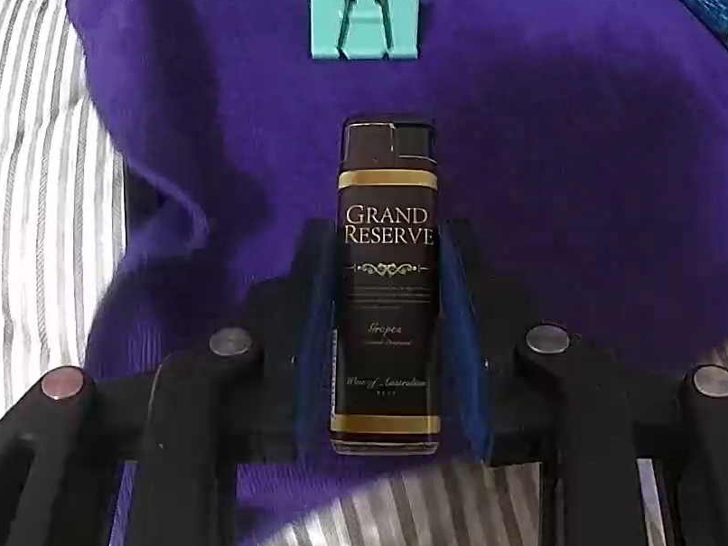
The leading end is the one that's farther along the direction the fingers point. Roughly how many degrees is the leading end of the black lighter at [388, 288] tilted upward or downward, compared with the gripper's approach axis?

up by 46°

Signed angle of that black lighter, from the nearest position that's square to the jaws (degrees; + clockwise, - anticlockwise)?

0

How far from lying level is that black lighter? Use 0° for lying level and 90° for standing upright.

4°

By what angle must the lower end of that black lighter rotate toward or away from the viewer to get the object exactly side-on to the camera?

turn it away from the viewer by 10°

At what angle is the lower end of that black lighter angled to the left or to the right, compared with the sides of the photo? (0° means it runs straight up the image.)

0°

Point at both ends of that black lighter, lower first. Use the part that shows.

[388, 456] and [388, 117]

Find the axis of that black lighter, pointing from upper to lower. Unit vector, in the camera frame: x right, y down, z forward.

[-0.02, 0.98, -0.18]

